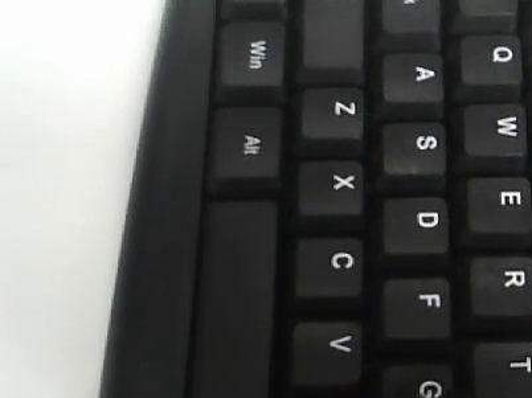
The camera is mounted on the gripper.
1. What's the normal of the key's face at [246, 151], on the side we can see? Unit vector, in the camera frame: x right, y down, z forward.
[-0.28, -0.39, -0.88]
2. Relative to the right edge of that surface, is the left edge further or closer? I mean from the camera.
further
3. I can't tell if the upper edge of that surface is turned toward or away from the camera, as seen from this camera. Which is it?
away
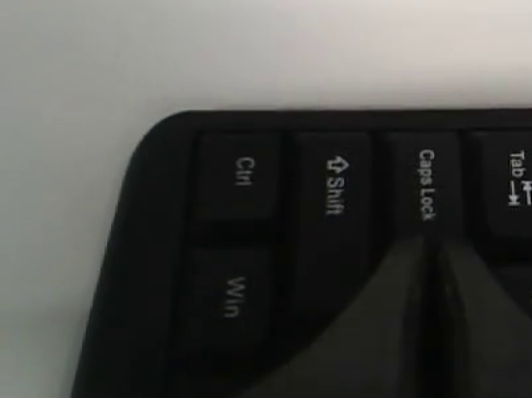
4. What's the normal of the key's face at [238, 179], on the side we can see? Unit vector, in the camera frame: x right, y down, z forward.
[-0.24, -0.37, -0.90]
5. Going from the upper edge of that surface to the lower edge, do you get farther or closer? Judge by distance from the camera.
closer
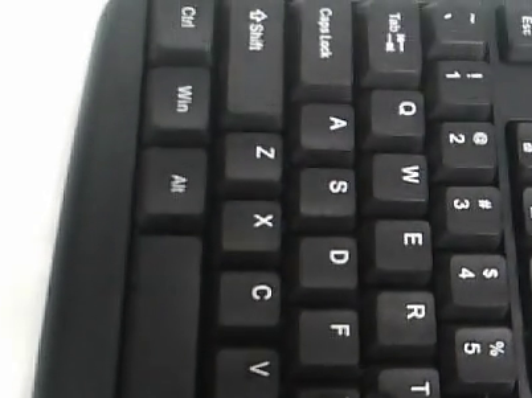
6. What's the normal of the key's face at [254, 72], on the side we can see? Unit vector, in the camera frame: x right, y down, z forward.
[-0.04, -0.41, -0.91]
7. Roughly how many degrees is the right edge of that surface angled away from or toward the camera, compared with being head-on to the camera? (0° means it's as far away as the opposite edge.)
3° toward
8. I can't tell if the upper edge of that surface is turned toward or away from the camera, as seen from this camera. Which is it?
away
